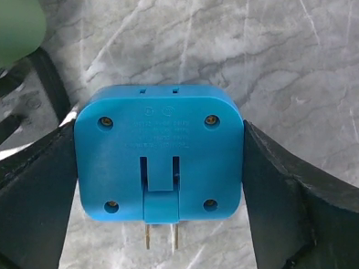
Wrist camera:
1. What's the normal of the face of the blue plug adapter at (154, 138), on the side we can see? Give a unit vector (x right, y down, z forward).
(0.05, 0.42, -0.91)
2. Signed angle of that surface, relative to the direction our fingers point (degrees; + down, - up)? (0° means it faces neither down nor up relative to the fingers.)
-33
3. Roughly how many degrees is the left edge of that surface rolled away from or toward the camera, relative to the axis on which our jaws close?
Toward by 3°
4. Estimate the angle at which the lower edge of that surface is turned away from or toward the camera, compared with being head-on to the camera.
Away by 25°
